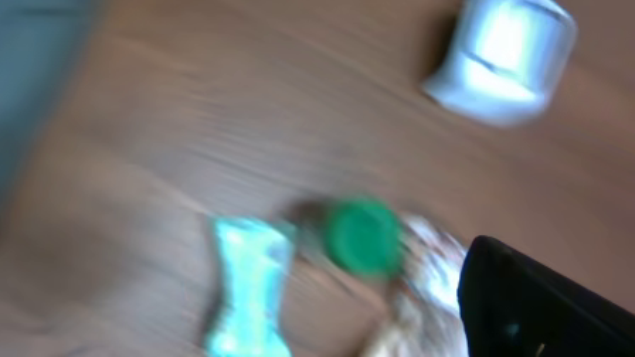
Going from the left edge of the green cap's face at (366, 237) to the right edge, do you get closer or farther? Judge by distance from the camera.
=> farther
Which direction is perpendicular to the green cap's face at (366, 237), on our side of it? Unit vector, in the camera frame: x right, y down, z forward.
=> [0.42, -0.06, -0.91]
